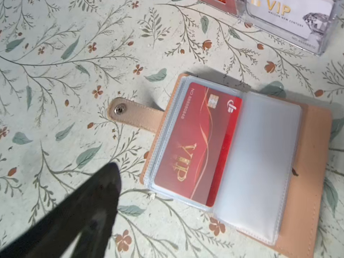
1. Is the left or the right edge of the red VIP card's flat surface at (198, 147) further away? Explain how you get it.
Normal (right, down, forward): x=-0.29, y=-0.09, z=-0.95
Result: left
